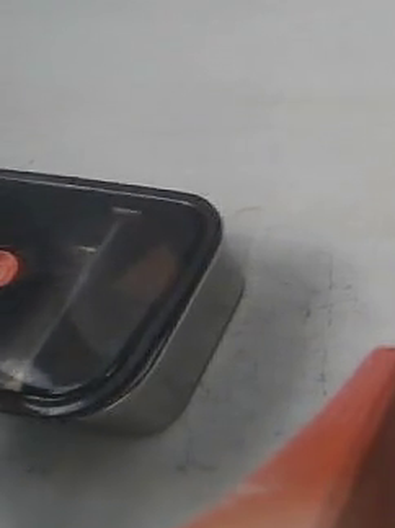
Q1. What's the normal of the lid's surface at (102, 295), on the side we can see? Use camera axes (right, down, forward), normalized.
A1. (-0.61, -0.57, -0.55)

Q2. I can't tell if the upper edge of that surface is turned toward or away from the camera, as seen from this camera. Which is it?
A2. away

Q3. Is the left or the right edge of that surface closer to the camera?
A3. the right edge

